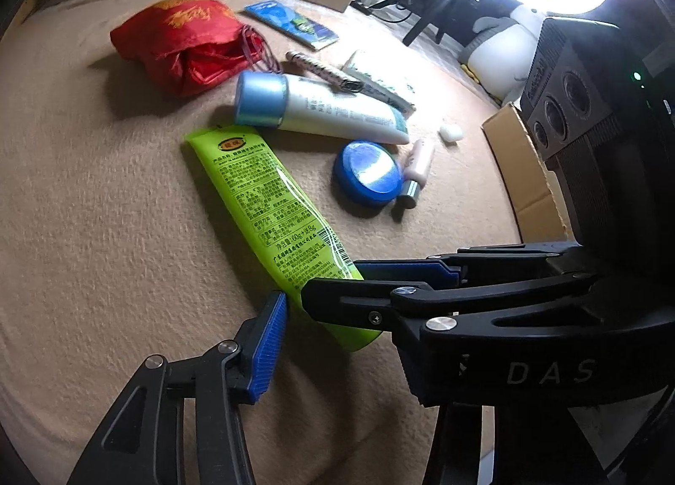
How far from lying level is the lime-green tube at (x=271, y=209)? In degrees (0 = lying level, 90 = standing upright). 6 deg.
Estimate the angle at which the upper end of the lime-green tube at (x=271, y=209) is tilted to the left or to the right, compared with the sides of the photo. 36 deg to the left.
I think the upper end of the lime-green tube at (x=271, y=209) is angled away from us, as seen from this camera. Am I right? Yes.
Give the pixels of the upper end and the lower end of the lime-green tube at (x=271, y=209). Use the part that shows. (x=209, y=118) and (x=338, y=298)
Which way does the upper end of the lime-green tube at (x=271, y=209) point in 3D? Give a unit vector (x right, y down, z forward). x=-0.61, y=-0.79, z=0.08
